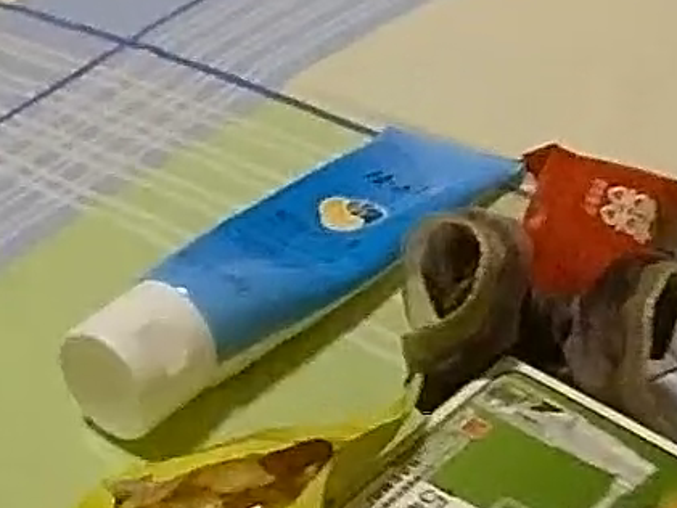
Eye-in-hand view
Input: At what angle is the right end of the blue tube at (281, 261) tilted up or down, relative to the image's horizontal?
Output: 35 degrees up
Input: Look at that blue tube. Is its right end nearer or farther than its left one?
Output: Farther
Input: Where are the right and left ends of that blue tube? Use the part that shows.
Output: (491, 122) and (78, 410)
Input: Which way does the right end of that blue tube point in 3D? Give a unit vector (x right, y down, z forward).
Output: x=0.52, y=-0.38, z=0.77
